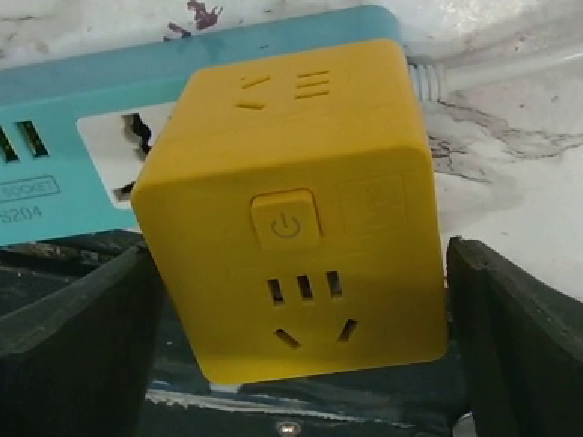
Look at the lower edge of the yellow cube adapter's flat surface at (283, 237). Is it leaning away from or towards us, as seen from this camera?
Away.
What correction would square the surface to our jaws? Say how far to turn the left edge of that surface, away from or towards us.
Turn it 2° away from us.
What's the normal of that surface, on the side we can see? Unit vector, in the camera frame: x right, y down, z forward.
(-0.03, 0.57, -0.82)
